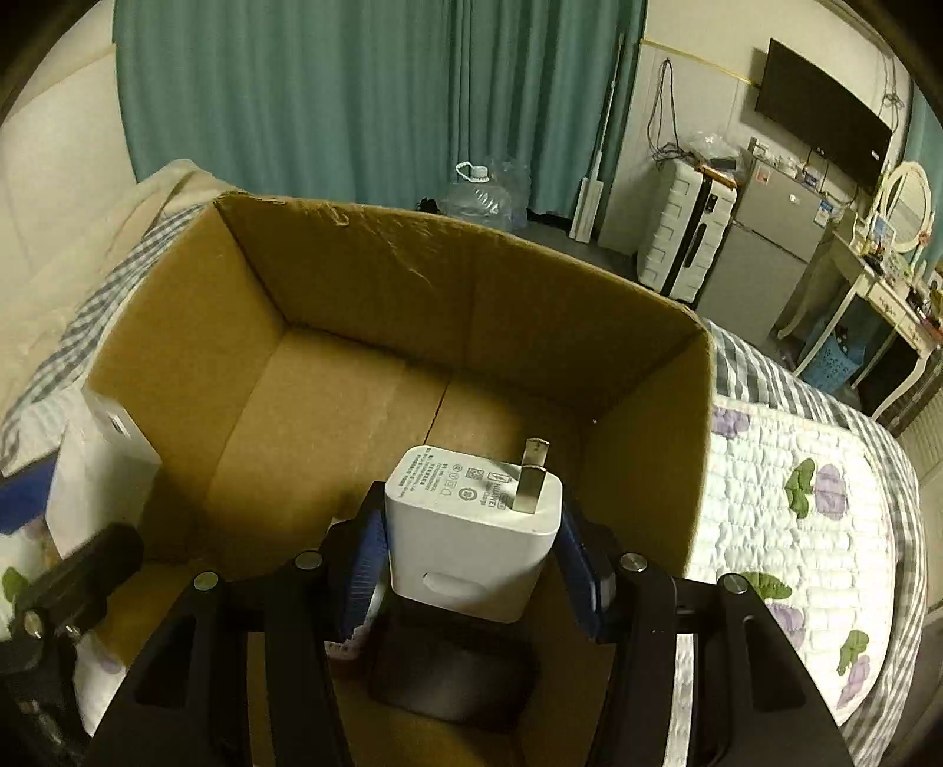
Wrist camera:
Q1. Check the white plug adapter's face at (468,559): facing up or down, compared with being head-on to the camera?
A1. down

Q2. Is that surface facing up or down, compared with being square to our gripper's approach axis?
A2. down

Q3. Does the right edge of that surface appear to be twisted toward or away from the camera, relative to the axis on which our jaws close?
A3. toward the camera

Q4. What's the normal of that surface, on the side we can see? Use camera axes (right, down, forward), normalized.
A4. (-0.17, 0.39, -0.90)

